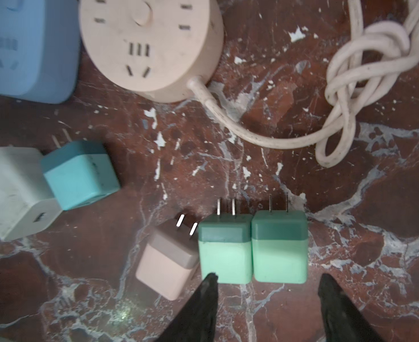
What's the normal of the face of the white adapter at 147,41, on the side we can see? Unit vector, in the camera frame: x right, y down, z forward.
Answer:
[-0.40, 0.08, -0.91]
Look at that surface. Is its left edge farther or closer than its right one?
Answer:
farther
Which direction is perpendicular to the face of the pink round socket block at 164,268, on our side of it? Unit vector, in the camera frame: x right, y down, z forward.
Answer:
[-0.39, 0.11, -0.91]
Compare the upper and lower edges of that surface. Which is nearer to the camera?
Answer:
the upper edge
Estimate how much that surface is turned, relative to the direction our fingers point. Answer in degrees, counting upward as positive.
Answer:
20
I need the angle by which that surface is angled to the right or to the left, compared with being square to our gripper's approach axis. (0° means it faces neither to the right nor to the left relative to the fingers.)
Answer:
to the left by 8°
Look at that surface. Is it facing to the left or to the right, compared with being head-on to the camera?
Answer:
to the left
